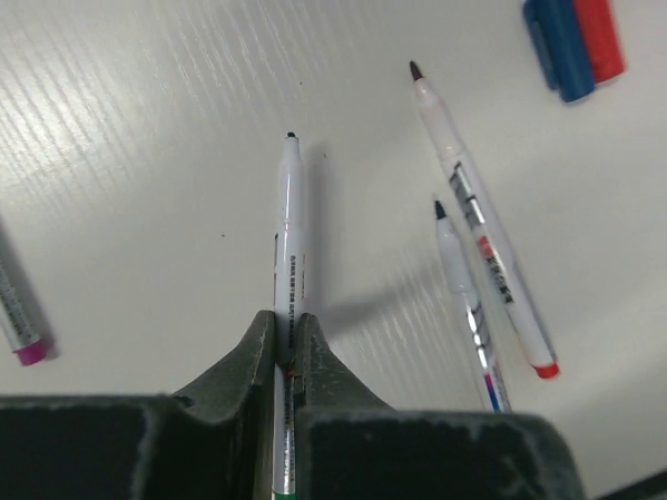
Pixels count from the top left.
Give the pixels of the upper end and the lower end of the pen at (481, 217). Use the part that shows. (411, 62) and (551, 377)
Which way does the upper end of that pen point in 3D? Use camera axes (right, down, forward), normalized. x=-0.46, y=-0.87, z=-0.18
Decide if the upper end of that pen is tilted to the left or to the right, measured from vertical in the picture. Left
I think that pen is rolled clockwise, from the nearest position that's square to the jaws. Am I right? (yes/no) No
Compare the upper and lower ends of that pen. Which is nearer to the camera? Upper
